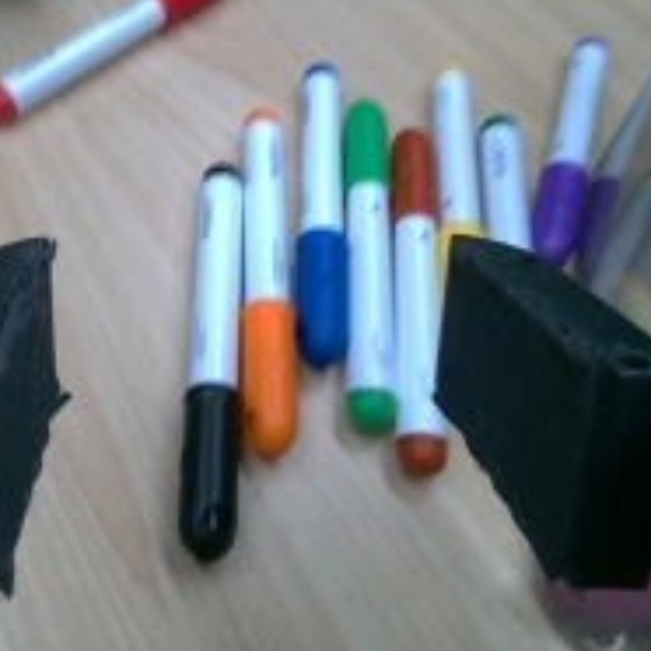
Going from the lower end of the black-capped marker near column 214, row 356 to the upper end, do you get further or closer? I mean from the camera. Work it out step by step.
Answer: Ends: upper column 220, row 165; lower column 208, row 561
Axis, lower to upper (right, down, forward): x=-0.05, y=-0.86, z=0.51
Result: Further
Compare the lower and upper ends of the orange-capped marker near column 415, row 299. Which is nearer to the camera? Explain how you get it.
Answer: Ends: upper column 413, row 127; lower column 417, row 477
Axis, lower to upper (right, down, forward): x=0.07, y=-0.86, z=0.51
Result: The lower end
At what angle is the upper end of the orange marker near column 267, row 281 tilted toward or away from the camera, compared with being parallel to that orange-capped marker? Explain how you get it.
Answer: Ends: upper column 263, row 110; lower column 271, row 456
Axis, lower to upper (right, down, forward): x=-0.05, y=-0.86, z=0.51
Other ends: upper column 413, row 127; lower column 417, row 477
Other axis, lower to upper: x=0.07, y=-0.86, z=0.51
Result: 0 deg
